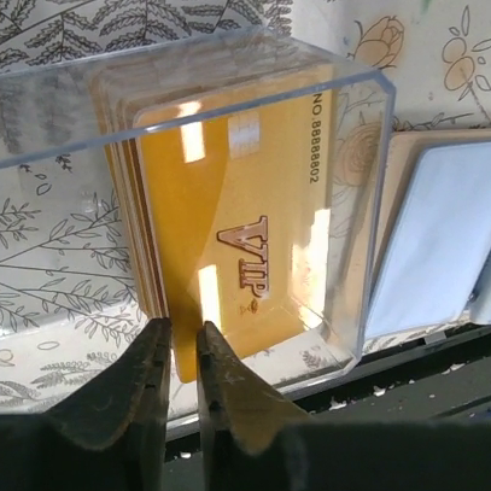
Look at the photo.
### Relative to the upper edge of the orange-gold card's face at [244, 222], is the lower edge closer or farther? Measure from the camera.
Farther

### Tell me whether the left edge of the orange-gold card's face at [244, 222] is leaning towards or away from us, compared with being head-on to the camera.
Towards

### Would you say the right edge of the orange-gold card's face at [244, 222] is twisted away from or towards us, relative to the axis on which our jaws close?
Away

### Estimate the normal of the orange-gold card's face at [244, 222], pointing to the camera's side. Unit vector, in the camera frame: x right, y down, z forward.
(0.47, 0.47, -0.75)

